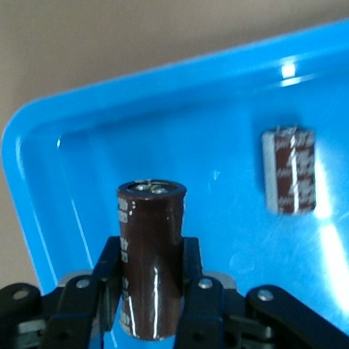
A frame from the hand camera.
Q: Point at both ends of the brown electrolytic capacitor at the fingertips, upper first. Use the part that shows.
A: <152, 180> and <149, 340>
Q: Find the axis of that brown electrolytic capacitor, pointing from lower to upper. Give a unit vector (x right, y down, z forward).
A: (0.02, -0.98, -0.19)
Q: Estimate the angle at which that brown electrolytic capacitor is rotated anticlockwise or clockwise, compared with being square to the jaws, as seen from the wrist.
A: Clockwise by 2°
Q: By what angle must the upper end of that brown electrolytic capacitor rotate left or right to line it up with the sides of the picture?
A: Turn it left by 1°
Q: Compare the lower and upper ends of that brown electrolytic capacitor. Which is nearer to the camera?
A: The upper end
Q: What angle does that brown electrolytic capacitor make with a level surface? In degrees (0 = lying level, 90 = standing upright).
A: 5°
